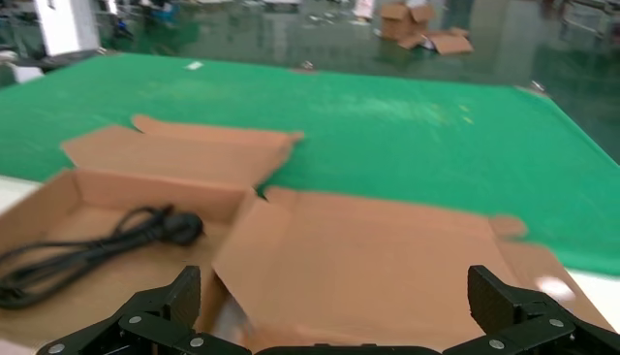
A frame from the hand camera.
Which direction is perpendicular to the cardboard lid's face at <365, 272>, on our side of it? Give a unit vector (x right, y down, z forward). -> (0.04, -0.89, -0.45)
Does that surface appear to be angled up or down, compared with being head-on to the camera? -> Up
